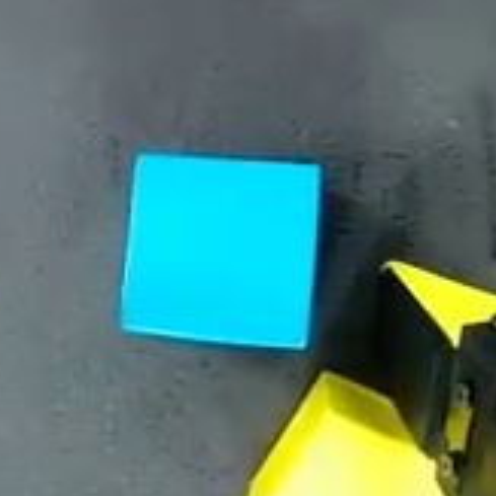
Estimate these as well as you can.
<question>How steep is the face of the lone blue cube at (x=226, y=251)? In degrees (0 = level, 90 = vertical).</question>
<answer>4°</answer>
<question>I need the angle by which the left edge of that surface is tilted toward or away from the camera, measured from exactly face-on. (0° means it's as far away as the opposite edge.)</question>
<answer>7° away from the camera</answer>
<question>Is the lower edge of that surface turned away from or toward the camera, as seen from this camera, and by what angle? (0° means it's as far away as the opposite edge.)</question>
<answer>2° toward the camera</answer>
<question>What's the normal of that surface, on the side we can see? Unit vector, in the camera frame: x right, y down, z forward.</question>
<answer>(-0.08, -0.03, -1.00)</answer>
